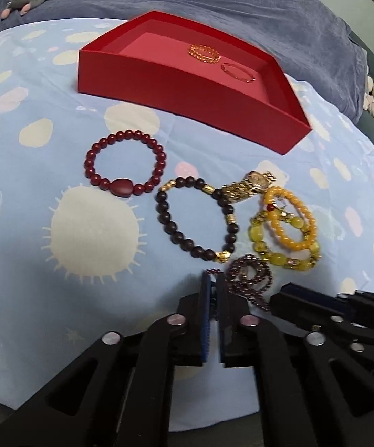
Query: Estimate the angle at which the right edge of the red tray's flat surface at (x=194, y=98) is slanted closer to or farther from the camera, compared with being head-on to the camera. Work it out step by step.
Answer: Normal (right, down, forward): x=-0.10, y=0.91, z=-0.41
Result: Closer to the camera by 7 deg
